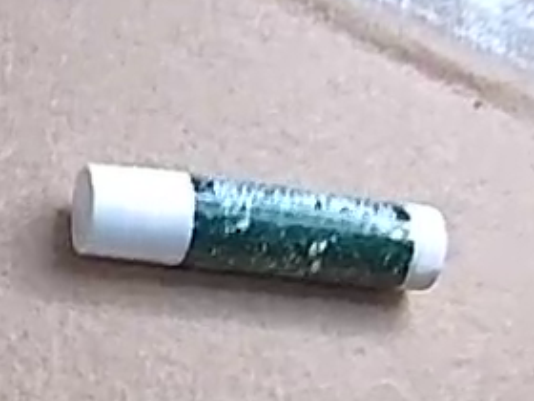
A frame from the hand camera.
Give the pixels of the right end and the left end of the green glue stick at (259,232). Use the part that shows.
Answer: (446,257) and (70,210)
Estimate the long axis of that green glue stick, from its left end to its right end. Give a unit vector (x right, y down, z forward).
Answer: [0.92, 0.11, 0.38]
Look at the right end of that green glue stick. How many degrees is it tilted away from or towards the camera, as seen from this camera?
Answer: away from the camera by 23 degrees
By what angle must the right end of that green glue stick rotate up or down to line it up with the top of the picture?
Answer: turn it up by 7 degrees
